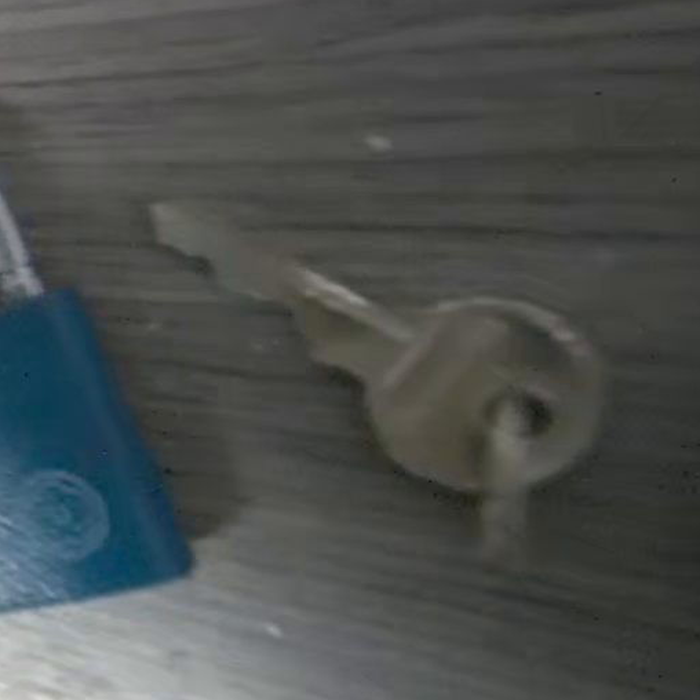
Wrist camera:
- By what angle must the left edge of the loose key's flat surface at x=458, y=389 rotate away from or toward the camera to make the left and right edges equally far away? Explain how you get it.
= Normal (right, down, forward): x=0.00, y=0.06, z=-1.00
Result: Turn it away from the camera by 4 degrees
